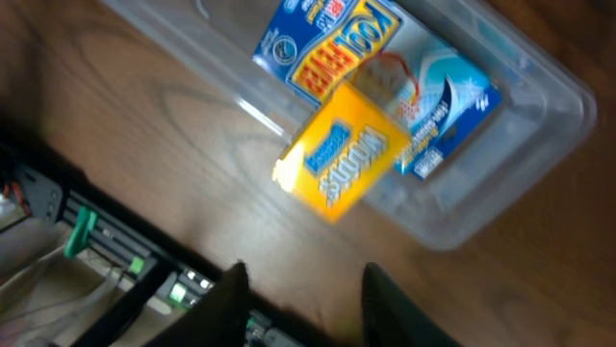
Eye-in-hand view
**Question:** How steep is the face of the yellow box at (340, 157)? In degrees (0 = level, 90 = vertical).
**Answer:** 0°

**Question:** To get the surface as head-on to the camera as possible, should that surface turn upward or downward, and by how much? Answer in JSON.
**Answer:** {"turn": "up", "degrees": 17}

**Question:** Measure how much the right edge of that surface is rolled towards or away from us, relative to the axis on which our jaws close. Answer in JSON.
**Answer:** {"direction": "towards", "degrees": 12}

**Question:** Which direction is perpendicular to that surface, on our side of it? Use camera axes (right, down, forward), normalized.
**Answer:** x=-0.20, y=0.33, z=-0.92

